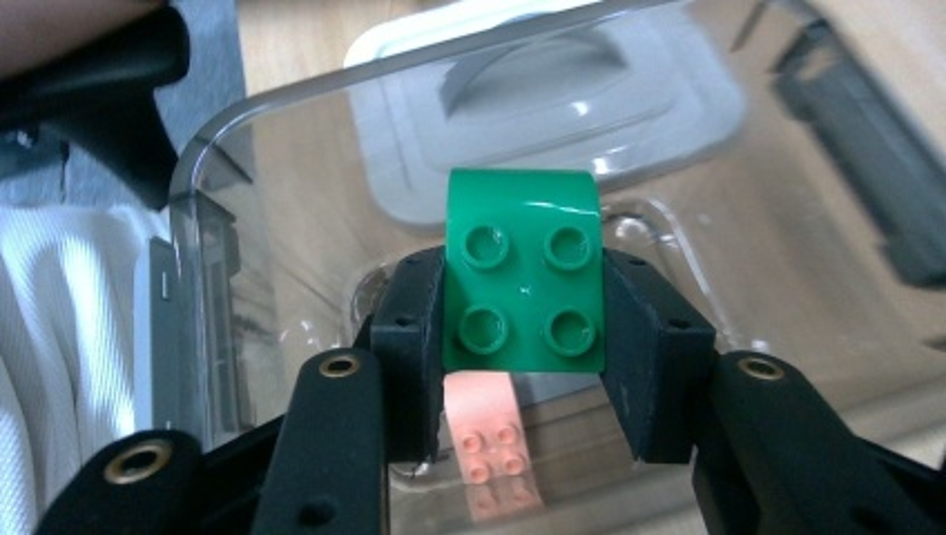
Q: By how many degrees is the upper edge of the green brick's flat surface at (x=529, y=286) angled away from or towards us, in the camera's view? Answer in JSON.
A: {"direction": "away", "degrees": 2}
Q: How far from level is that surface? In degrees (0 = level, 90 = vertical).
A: 16°
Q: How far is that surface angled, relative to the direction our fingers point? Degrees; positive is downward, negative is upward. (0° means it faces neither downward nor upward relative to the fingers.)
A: -22
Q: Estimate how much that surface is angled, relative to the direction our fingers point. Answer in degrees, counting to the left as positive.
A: 2
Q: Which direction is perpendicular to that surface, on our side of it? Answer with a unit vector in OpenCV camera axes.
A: (-0.02, -0.08, -1.00)
